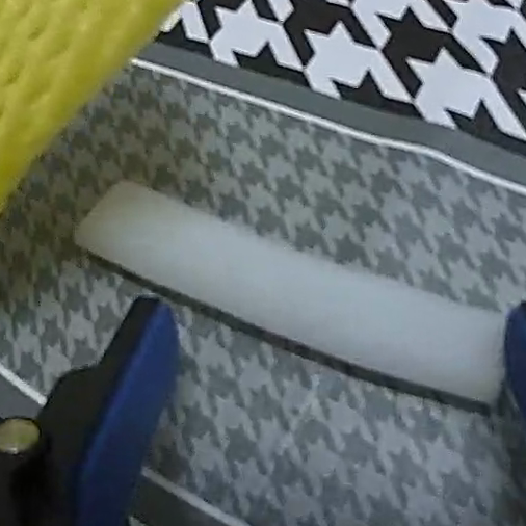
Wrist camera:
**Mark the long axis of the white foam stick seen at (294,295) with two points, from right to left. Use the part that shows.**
(506,372) and (86,206)

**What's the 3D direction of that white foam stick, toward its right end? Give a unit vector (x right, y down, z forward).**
x=0.86, y=0.34, z=-0.37

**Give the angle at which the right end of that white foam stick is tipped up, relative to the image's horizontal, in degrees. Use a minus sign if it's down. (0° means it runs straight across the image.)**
-22

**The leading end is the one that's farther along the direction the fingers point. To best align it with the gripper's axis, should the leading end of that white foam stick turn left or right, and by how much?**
Turn it right by 67°.

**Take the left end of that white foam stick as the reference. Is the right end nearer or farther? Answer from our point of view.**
Nearer.

